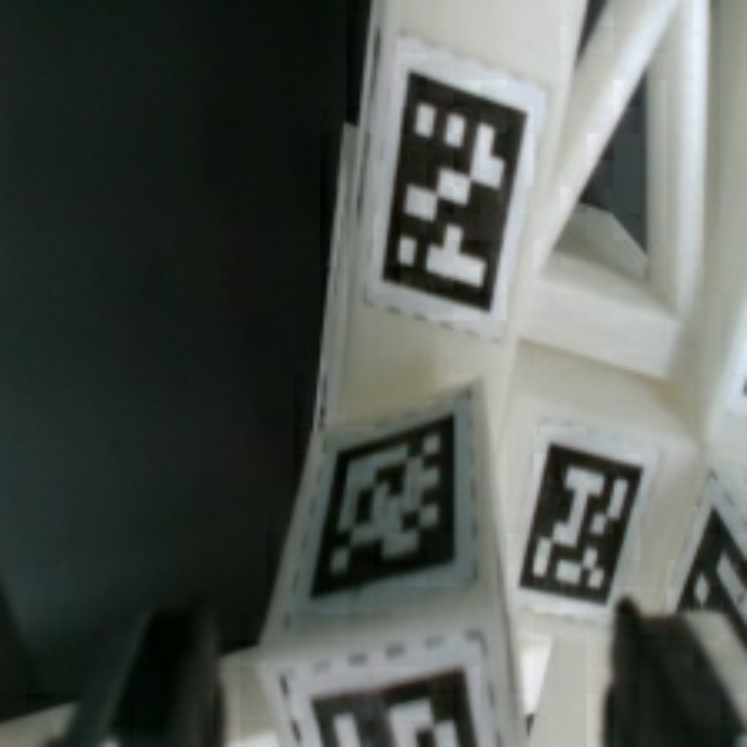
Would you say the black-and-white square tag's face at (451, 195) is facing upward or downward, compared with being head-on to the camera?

Downward

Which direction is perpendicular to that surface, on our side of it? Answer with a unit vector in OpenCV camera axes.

x=0.06, y=0.46, z=-0.89

